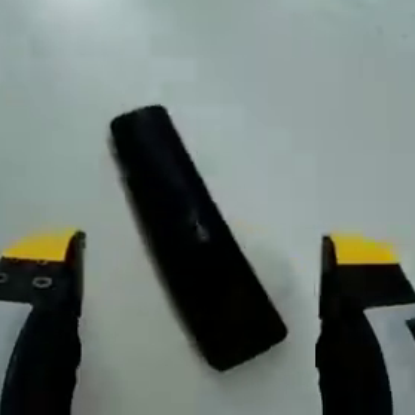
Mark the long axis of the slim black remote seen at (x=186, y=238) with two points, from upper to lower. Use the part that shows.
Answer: (x=129, y=111) and (x=253, y=358)
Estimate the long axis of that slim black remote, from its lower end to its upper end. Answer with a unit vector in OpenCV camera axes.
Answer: x=-0.44, y=-0.83, z=0.35
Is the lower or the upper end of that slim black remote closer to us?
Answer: lower
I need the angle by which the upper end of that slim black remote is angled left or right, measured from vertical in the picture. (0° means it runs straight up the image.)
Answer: left by 27 degrees
